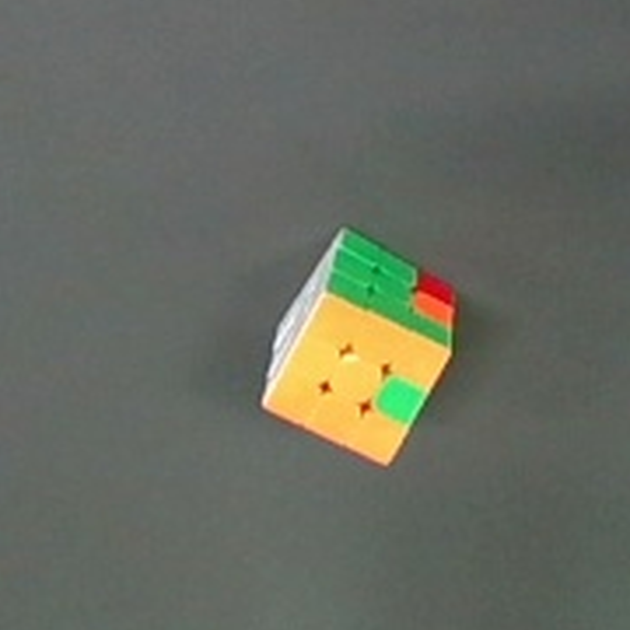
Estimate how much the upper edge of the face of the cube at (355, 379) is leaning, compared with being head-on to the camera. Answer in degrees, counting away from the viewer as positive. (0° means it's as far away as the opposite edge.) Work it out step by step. Normal (right, down, forward): x=-0.08, y=0.48, z=-0.88
Result: -31
